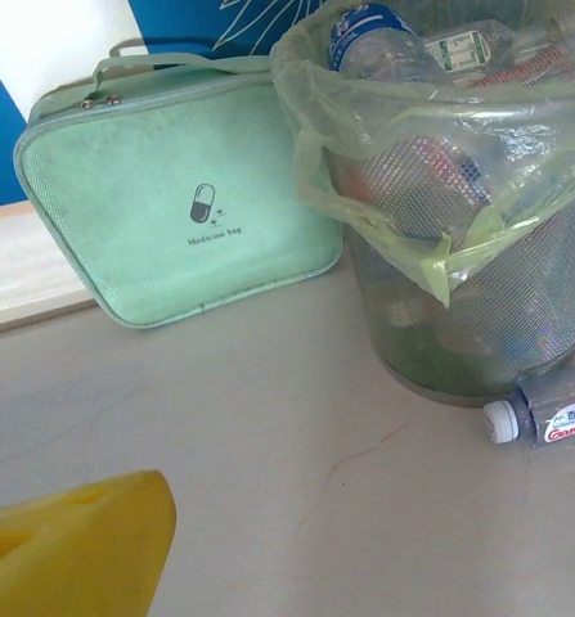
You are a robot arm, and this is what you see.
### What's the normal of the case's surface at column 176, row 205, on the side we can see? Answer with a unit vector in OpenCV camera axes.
(0.25, 0.60, -0.76)

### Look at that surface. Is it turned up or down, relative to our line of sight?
Down

